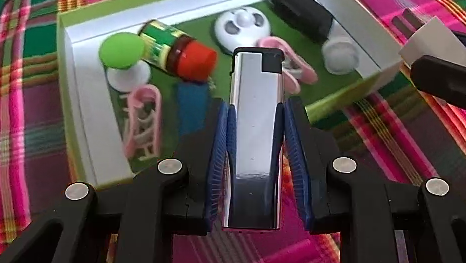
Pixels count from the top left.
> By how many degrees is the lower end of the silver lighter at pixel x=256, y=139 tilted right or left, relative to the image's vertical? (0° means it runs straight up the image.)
left by 3 deg
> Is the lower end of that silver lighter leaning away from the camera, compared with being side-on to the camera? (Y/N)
N
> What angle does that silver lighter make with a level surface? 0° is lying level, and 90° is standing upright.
14 deg
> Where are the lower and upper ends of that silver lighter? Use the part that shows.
x=251, y=231 and x=260, y=47
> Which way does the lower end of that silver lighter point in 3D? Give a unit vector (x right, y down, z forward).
x=-0.07, y=0.98, z=-0.21
